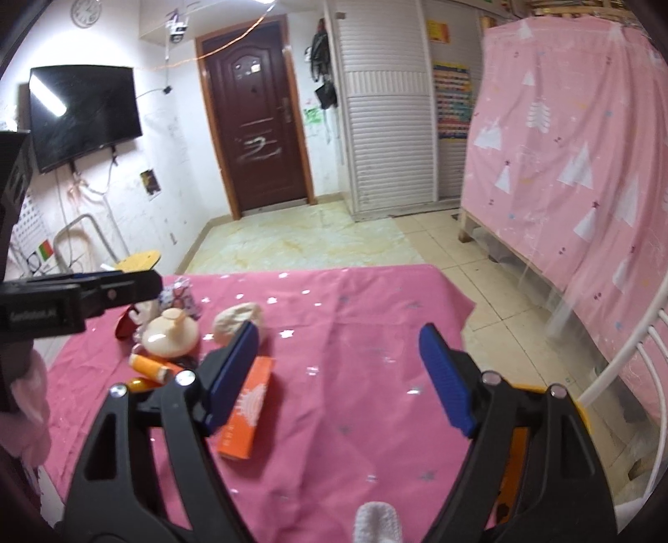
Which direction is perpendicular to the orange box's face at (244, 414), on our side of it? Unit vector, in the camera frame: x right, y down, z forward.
x=-0.09, y=-0.80, z=-0.59
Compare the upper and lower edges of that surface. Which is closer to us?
the lower edge
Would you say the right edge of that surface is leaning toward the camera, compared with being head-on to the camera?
yes
